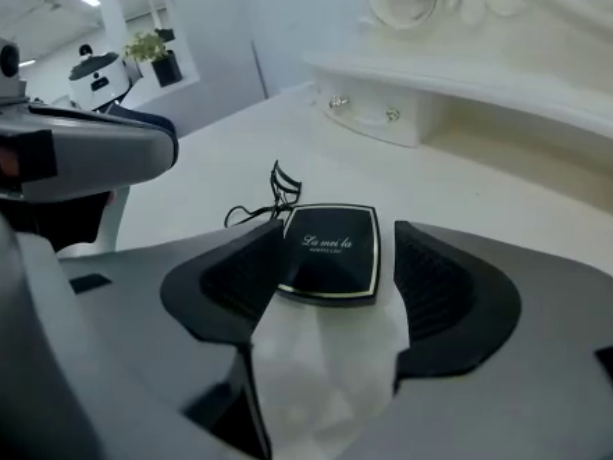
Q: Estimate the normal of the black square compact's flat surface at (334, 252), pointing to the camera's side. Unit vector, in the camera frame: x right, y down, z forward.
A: [-0.22, -0.50, -0.84]
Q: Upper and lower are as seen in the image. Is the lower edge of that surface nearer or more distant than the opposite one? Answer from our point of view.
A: Nearer.
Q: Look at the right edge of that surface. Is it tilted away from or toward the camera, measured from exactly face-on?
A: Toward the camera.
